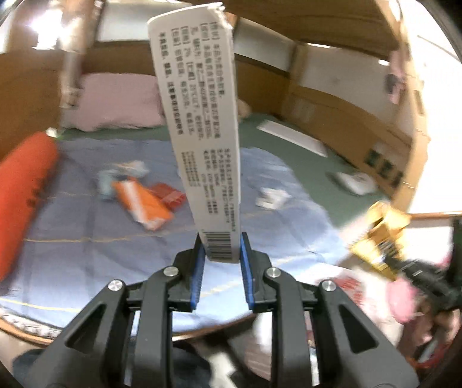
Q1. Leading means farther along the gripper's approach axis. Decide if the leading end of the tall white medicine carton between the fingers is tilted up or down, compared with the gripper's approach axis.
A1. down

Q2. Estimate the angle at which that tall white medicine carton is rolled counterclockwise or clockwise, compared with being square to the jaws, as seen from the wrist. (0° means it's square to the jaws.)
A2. 8° counterclockwise

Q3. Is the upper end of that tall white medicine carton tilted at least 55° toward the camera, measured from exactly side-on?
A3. nope

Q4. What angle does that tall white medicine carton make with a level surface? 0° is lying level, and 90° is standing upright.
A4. 71°

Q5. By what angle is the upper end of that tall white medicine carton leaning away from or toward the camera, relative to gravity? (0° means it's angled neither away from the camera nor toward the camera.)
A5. 3° toward

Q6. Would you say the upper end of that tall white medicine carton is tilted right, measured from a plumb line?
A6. nope

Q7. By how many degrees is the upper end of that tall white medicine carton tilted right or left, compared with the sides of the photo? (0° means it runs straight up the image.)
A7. 10° left

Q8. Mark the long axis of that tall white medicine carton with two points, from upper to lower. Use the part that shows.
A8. 182,6 and 227,265

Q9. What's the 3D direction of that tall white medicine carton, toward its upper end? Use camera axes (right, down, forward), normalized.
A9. (-0.08, -0.76, -0.64)

